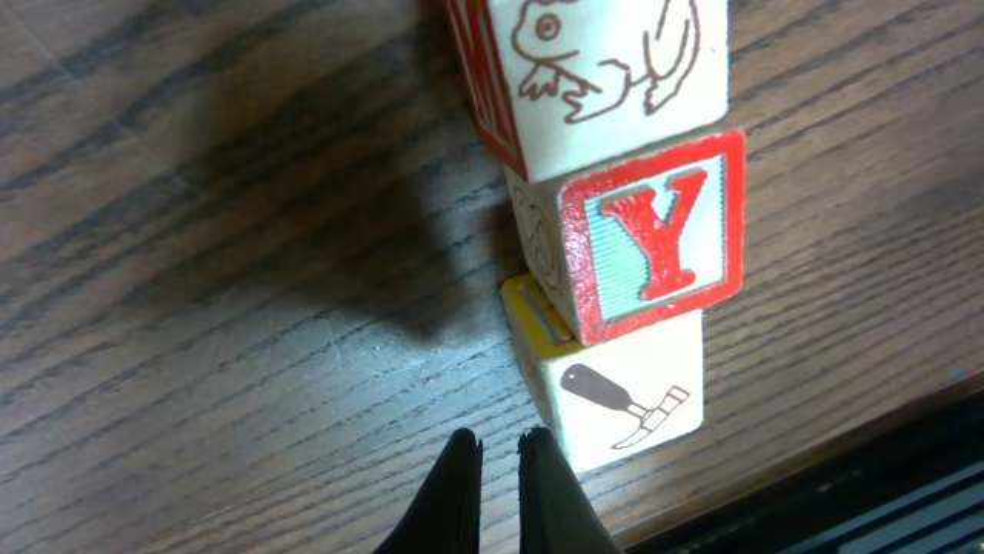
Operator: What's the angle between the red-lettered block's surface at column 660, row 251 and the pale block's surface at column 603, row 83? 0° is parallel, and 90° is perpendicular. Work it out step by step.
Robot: Normal (right, down, forward): (0.23, 0.46, -0.85)
Other normal: (0.25, 0.45, -0.86)
Result: 1°
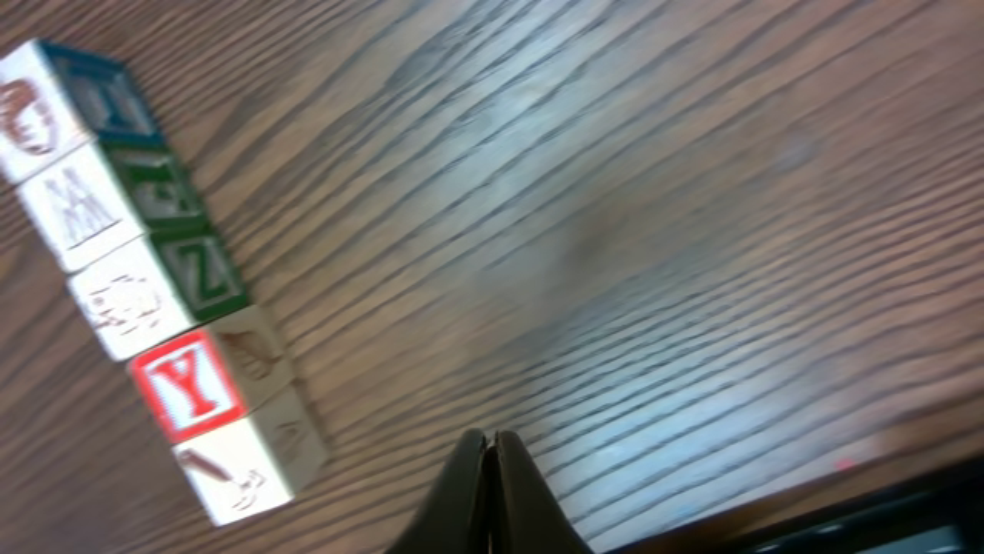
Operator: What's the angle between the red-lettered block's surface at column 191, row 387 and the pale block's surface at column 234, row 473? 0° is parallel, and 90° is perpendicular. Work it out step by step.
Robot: Normal (right, down, forward): (-0.11, 0.18, -0.98)
Other normal: (-0.10, 0.18, -0.98)
Result: 1°
